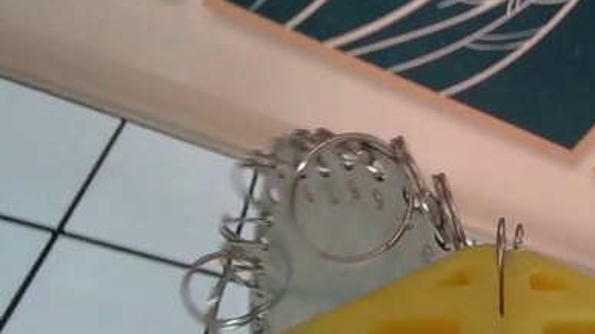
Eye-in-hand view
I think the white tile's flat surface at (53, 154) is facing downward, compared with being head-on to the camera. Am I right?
Nope
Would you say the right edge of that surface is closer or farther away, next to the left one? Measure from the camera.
Farther away
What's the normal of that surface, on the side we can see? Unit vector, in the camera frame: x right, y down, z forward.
(0.36, -0.60, -0.71)
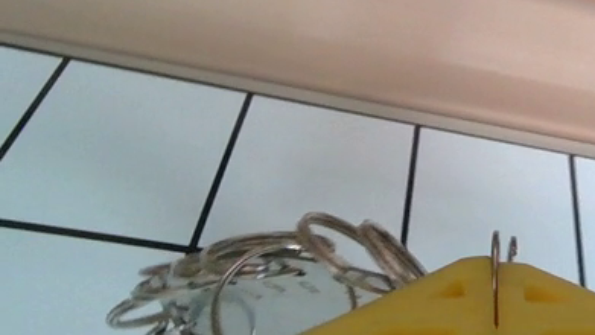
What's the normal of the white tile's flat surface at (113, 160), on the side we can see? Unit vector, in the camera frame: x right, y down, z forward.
(0.03, -0.54, -0.84)
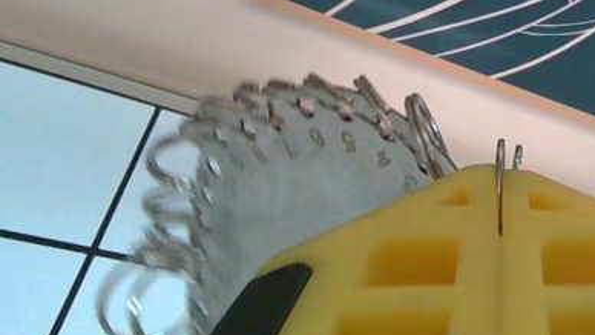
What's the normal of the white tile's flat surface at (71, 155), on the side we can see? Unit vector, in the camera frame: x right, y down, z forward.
(0.32, -0.44, -0.84)
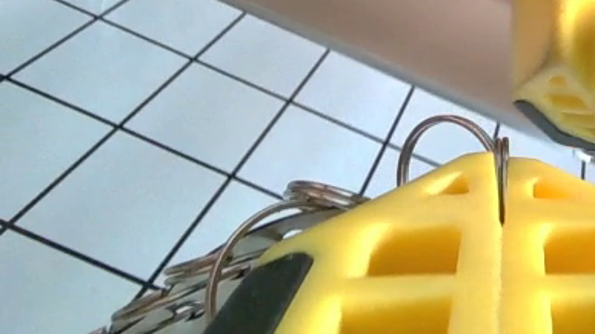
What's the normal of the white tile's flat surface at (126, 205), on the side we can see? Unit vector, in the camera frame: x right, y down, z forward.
(0.17, -0.63, -0.75)
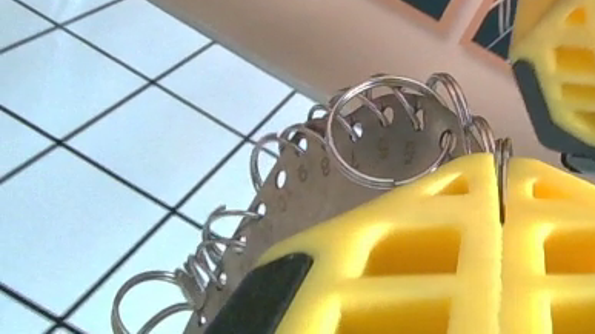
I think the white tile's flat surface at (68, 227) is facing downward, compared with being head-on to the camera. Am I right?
Nope
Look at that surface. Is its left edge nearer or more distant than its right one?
Nearer
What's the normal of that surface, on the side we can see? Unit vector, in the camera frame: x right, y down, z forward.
(0.32, -0.66, -0.68)
